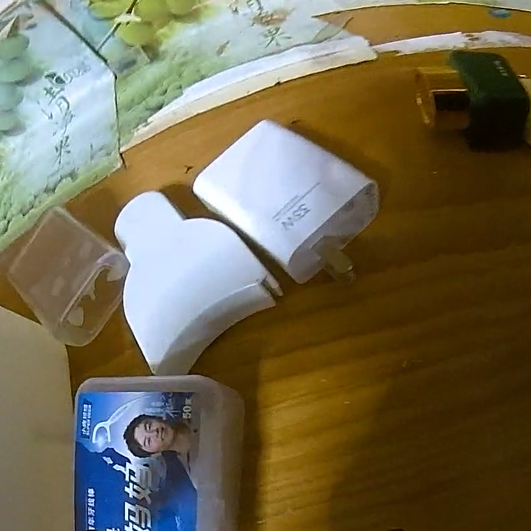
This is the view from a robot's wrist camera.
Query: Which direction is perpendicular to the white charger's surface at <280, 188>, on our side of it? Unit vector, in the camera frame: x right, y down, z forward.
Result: [-0.29, -0.38, -0.88]
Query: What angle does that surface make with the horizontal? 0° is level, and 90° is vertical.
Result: 1 degree
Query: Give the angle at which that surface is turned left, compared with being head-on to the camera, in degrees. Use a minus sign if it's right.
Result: 18
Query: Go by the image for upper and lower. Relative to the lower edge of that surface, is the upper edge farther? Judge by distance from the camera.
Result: yes
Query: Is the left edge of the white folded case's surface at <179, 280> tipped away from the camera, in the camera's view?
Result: yes
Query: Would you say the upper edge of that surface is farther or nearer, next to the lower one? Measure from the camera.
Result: farther
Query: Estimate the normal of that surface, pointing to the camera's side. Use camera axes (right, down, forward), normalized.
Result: [-0.32, -0.47, -0.82]
